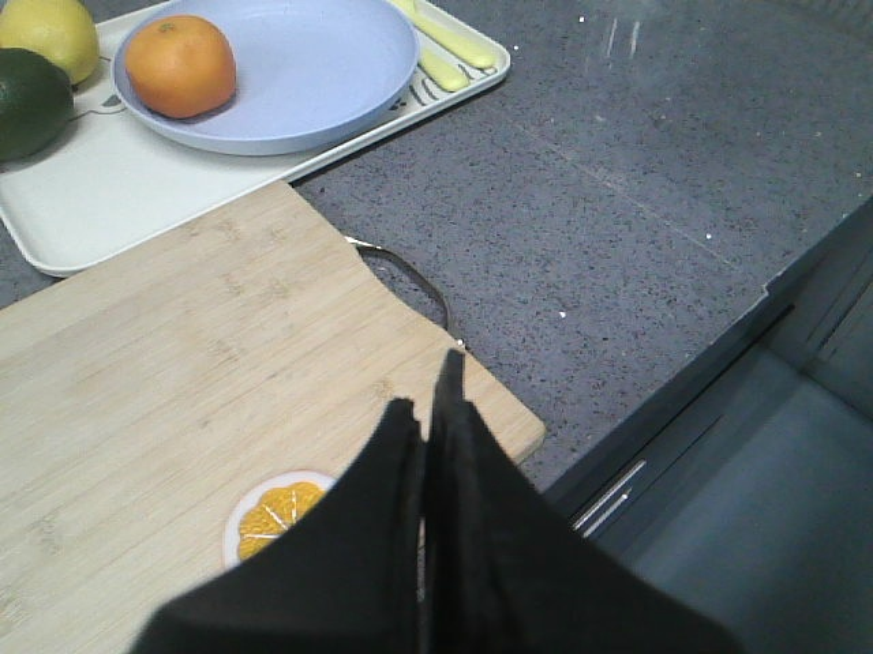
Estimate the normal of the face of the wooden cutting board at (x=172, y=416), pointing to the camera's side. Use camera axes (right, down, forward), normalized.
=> [0.02, -0.62, -0.79]
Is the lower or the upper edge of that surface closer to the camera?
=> The lower edge
